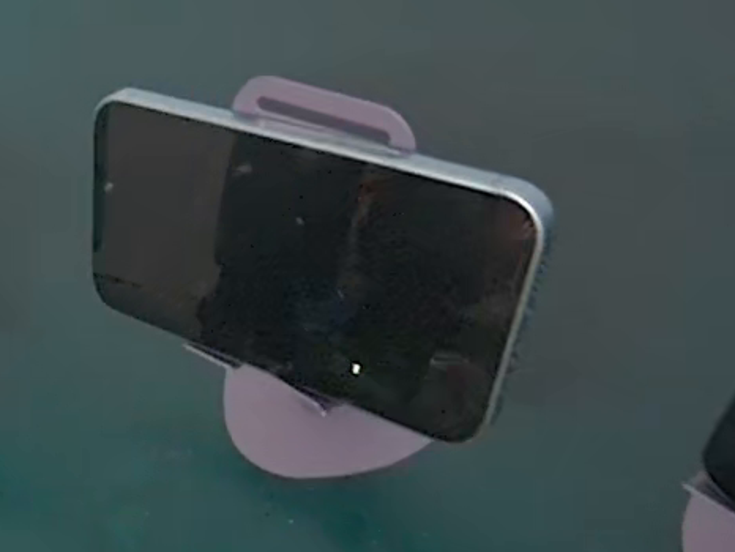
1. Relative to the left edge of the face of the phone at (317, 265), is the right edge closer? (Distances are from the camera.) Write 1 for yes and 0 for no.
1
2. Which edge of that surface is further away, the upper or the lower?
Lower.
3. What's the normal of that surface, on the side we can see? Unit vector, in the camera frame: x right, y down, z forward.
[-0.52, 0.36, -0.78]
